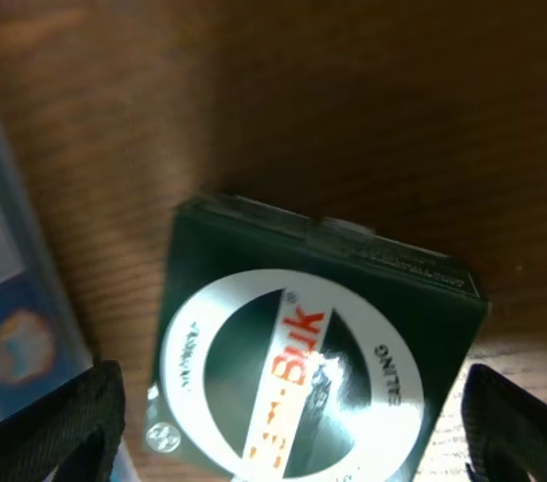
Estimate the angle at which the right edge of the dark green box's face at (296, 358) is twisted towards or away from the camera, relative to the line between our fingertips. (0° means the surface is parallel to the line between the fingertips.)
9° towards
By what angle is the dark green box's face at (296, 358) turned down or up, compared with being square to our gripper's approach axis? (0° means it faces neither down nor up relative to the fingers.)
10° up
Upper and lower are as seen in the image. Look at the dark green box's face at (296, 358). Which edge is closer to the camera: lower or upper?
upper
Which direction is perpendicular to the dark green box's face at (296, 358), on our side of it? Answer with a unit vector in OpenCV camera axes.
[-0.21, 0.25, -0.95]
